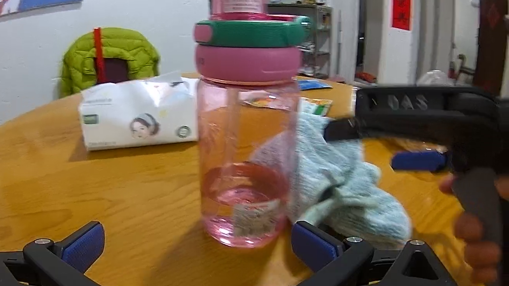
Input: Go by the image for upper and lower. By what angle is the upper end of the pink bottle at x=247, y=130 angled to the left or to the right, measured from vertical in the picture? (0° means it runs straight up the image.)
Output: 2 deg right
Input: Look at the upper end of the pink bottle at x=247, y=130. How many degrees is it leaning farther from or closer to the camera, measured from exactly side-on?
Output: 24 deg closer
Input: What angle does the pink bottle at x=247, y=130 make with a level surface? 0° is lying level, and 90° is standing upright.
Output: 87 deg
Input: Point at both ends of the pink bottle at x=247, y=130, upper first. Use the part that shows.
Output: x=249, y=14 and x=241, y=247
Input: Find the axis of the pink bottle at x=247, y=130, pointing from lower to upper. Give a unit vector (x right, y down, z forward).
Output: x=0.05, y=-0.92, z=-0.38
